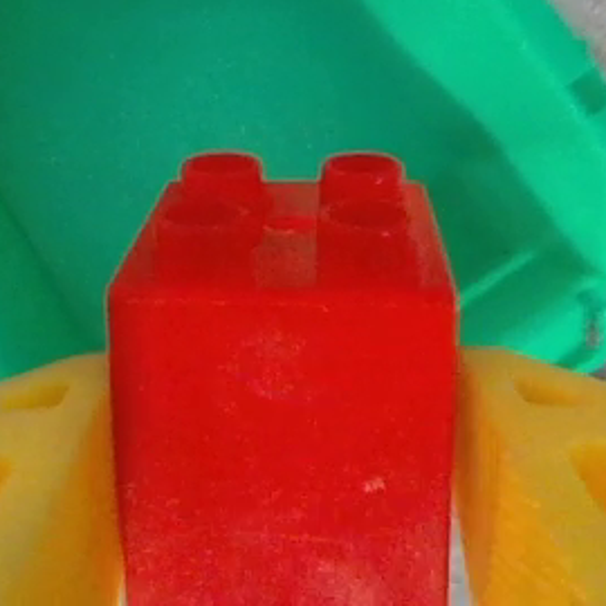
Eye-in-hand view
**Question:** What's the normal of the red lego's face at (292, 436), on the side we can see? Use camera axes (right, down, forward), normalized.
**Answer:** (0.01, 0.43, -0.90)

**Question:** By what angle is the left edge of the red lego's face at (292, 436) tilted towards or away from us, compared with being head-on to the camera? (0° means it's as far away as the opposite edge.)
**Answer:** 0°

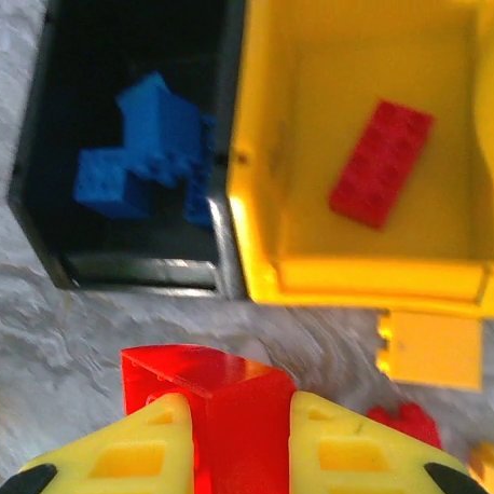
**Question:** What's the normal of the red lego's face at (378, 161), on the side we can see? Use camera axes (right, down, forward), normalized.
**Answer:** (-0.26, -0.22, -0.94)

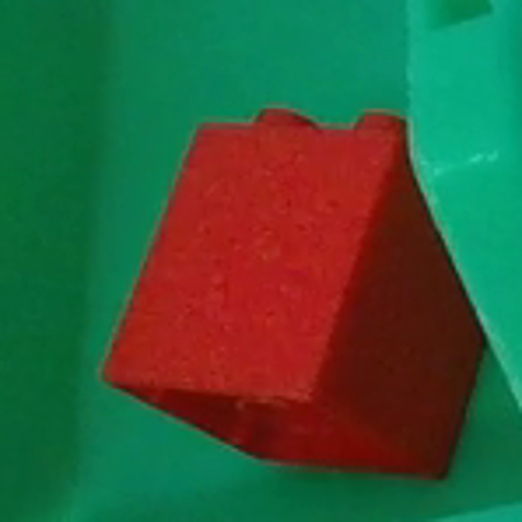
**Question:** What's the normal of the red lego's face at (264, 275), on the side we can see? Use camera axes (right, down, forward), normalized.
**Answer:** (-0.54, -0.41, -0.73)

